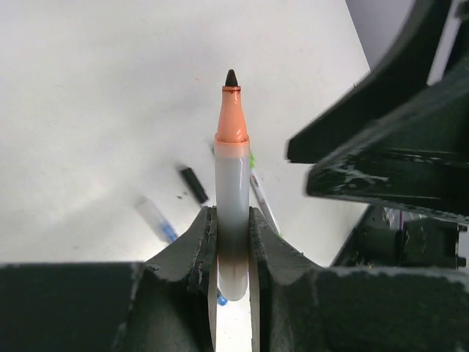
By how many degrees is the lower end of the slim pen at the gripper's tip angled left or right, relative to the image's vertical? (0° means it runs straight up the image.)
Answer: 1 degree right
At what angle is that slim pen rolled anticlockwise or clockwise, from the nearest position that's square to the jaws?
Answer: 1 degree anticlockwise
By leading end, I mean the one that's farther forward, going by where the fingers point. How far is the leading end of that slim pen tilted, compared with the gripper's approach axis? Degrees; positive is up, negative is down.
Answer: 56
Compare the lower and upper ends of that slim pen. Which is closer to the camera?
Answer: upper
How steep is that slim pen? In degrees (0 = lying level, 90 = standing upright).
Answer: 17 degrees
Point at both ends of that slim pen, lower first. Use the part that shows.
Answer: (234,300) and (230,70)
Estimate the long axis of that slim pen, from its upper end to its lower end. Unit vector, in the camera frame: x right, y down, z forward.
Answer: x=0.02, y=0.96, z=0.27
